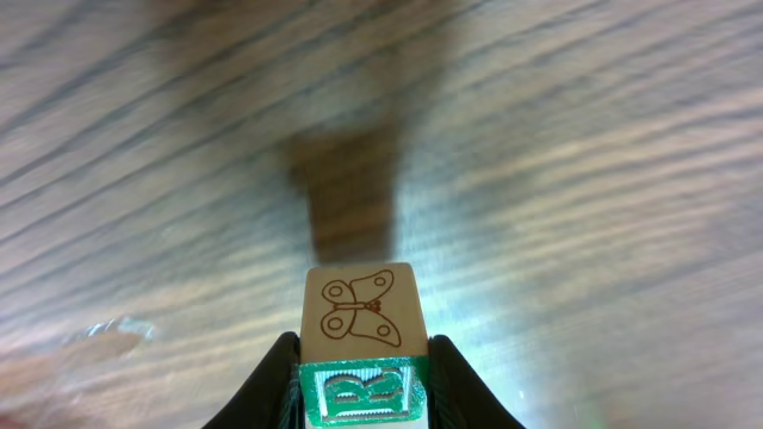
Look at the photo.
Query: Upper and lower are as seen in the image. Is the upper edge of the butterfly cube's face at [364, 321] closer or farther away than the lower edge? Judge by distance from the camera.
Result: farther away
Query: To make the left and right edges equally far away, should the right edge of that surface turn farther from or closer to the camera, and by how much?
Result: turn it farther from the camera by 3 degrees
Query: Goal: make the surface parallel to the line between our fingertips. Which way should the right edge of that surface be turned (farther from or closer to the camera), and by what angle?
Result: turn it farther from the camera by 1 degree
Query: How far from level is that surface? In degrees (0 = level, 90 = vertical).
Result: 89 degrees
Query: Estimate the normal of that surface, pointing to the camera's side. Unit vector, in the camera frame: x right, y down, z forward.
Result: [-0.01, -0.81, -0.59]
